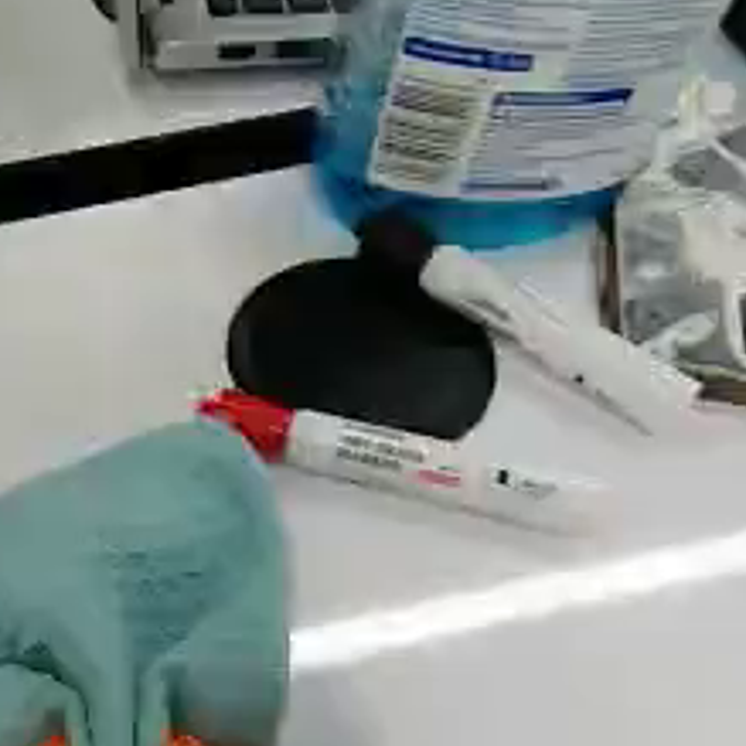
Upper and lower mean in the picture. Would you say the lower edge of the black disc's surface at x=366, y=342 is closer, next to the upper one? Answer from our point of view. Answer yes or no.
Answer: Yes
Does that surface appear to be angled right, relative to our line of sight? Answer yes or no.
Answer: Yes
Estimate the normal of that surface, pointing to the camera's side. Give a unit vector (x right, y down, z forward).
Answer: [0.21, -0.65, -0.73]
